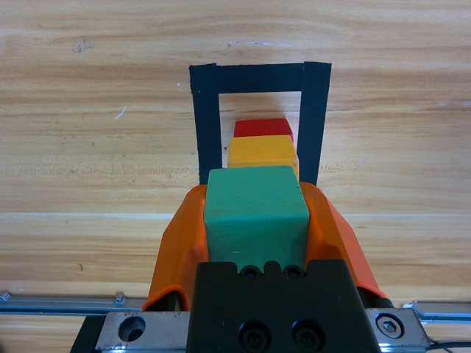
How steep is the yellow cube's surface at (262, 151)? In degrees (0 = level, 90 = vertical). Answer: 84 degrees
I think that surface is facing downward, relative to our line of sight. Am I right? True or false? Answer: False
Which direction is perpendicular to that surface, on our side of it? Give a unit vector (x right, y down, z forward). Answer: (-0.02, -0.84, -0.54)
